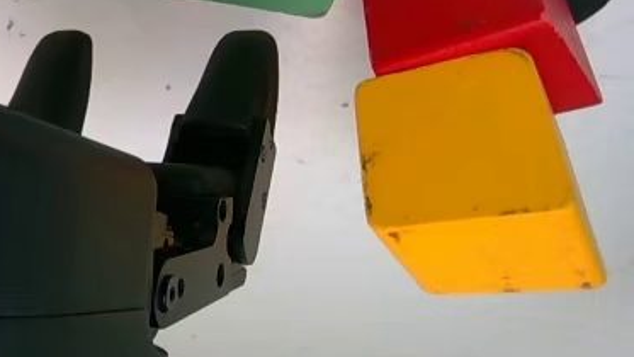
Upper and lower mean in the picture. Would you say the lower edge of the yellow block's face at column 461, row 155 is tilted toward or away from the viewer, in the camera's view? Toward.
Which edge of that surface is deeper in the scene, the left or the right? Left.
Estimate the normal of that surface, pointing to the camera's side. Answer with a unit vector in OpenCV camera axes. (-0.37, -0.42, -0.83)
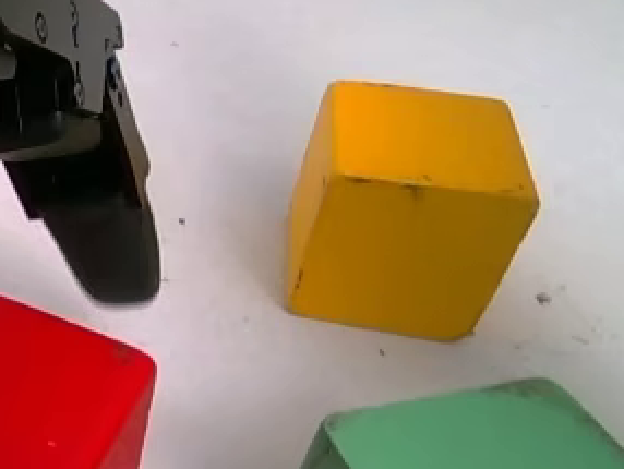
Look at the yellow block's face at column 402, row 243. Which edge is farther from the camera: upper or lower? Lower.
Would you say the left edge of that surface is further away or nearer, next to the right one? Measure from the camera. Nearer.
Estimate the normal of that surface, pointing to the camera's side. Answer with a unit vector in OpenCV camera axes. (0.09, 0.60, -0.80)
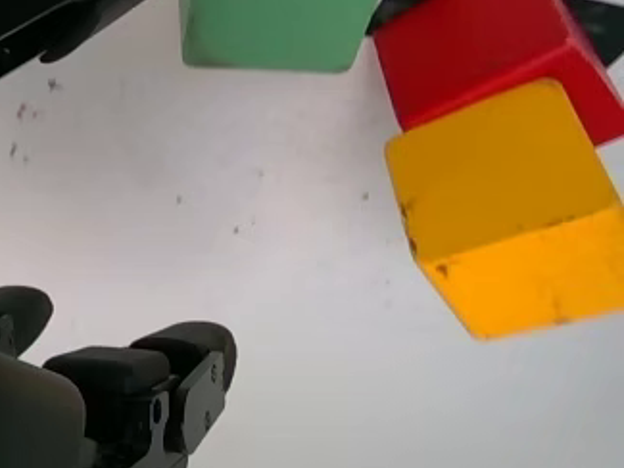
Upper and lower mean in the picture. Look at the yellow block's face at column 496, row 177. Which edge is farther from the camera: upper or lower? Upper.
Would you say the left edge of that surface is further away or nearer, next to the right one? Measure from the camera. Further away.
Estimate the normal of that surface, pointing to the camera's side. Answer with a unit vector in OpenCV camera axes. (-0.42, -0.49, -0.76)
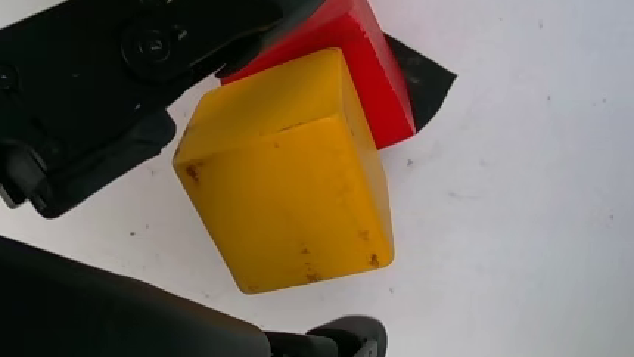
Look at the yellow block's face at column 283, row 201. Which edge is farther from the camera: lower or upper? Lower.
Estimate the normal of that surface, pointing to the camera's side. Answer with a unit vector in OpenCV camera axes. (-0.03, 0.53, -0.85)
